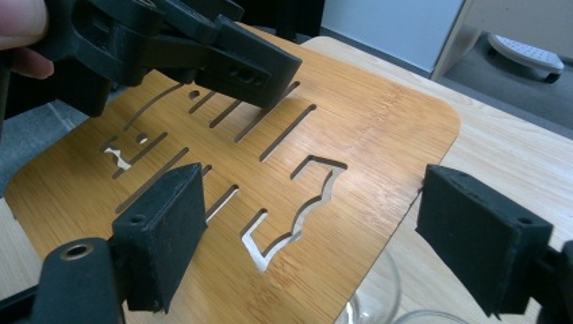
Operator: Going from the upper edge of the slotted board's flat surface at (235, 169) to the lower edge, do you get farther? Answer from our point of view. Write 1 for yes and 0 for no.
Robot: 0
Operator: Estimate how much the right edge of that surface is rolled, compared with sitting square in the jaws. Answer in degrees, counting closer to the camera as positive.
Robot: 10
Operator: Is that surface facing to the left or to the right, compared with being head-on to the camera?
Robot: to the left
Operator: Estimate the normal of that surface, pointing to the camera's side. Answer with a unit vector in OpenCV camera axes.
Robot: (-0.16, -0.50, -0.85)
